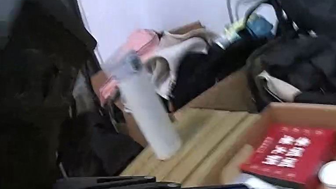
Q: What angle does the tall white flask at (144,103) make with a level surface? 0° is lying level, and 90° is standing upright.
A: 88°
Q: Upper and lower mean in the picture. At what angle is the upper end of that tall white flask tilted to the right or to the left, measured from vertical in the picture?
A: 26° to the left
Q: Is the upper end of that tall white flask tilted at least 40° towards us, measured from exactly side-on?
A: no
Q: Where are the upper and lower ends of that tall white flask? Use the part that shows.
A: (121,51) and (172,154)
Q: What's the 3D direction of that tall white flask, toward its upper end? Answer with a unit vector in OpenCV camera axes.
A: x=-0.44, y=-0.85, z=-0.29
